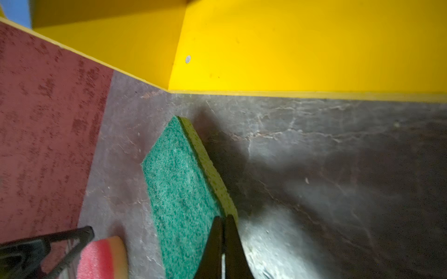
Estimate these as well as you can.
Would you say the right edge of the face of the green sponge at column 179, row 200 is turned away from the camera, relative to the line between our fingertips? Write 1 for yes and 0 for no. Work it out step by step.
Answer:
Normal (right, down, forward): (-0.64, -0.18, -0.74)
Line between the fingertips: (1.00, 0.00, 0.03)
Result: 0
